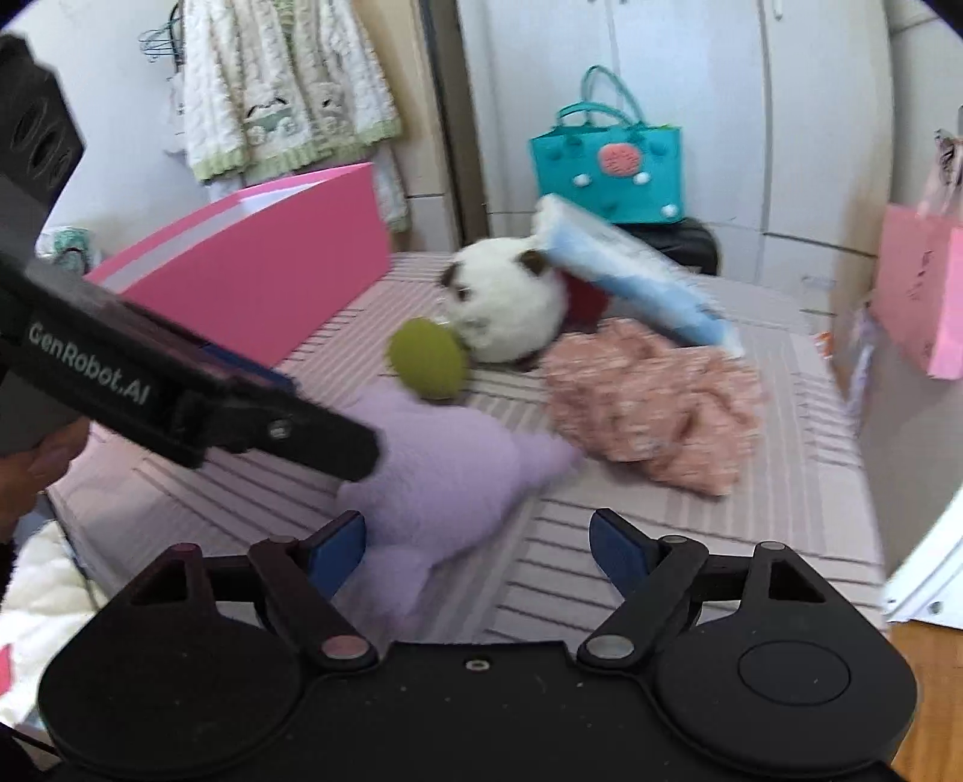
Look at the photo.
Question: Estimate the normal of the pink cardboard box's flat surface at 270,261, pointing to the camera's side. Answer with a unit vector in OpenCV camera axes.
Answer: [0.93, 0.14, -0.35]

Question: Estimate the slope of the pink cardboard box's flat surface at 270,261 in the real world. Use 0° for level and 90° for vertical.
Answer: 90 degrees

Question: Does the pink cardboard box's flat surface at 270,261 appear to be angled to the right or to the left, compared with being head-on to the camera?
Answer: right

